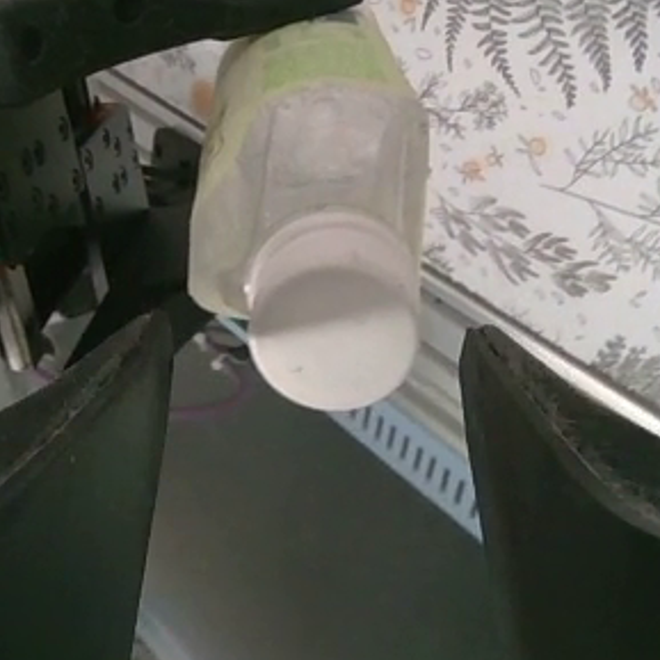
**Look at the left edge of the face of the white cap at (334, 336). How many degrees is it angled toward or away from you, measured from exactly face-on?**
2° away.

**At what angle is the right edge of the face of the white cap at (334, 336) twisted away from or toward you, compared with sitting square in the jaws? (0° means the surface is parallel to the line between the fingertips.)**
3° toward.

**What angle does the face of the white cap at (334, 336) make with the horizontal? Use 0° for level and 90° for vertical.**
44°.

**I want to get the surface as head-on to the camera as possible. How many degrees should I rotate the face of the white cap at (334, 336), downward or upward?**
Turn it 23° up.

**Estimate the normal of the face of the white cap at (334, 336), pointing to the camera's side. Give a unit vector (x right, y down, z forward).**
[-0.04, 0.38, -0.92]

